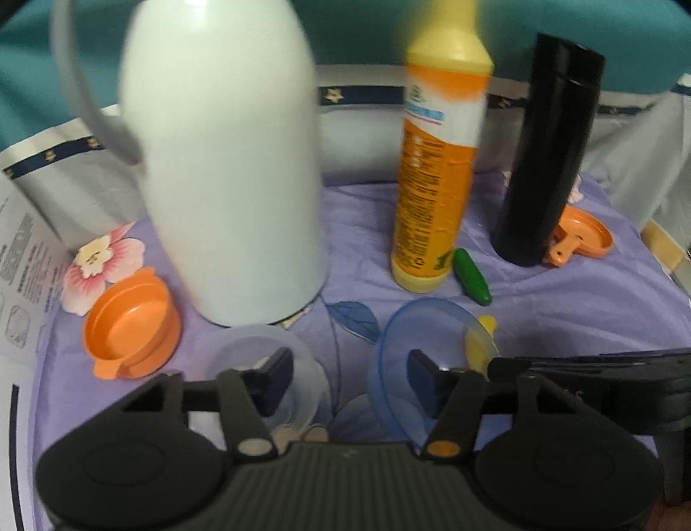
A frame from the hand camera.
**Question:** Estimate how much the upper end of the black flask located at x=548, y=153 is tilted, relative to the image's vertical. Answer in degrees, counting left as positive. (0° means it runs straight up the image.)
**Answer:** -14

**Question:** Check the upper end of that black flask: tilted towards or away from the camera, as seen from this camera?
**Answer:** towards the camera

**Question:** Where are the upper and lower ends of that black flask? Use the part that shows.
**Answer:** x=569, y=40 and x=512, y=264

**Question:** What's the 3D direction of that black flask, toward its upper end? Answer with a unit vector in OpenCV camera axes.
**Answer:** x=-0.04, y=-0.74, z=-0.68

